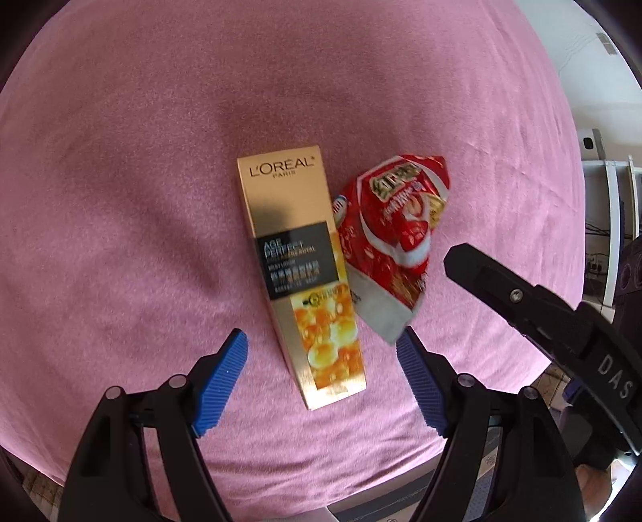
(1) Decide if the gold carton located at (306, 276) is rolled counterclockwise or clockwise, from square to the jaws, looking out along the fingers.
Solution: CCW.
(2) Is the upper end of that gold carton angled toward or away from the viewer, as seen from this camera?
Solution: Toward.
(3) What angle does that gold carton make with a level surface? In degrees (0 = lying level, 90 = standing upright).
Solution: 2°.
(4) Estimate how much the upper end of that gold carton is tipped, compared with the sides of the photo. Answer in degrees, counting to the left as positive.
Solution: 11
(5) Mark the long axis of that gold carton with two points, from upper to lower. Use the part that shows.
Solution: (282, 148) and (333, 404)
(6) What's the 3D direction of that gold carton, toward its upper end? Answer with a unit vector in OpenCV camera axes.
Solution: (-0.17, -0.96, -0.21)
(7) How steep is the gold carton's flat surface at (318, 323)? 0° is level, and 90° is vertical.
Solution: 1°.
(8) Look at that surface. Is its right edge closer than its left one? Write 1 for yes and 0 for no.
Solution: 0
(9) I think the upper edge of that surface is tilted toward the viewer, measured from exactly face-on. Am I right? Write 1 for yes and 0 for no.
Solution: 1
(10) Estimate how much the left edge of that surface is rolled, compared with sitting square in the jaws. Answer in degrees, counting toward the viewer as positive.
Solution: 17
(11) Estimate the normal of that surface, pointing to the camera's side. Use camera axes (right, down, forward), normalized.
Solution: (0.30, 0.12, -0.95)
